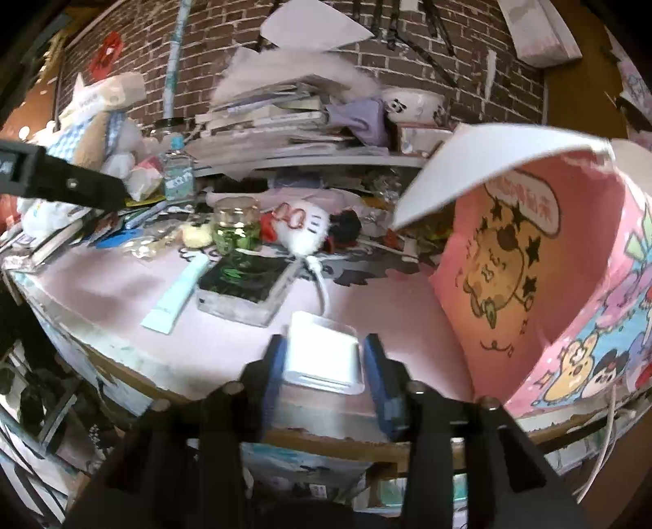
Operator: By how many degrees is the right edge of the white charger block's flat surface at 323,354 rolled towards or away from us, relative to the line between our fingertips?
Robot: 16° away from us
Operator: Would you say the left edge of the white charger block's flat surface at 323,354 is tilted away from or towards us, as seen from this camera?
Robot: towards us
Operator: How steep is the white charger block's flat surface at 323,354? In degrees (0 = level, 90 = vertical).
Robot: 11°
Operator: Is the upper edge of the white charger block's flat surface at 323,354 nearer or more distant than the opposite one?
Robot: more distant
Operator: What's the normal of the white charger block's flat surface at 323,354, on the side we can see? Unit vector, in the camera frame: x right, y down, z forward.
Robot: [0.28, -0.81, -0.52]
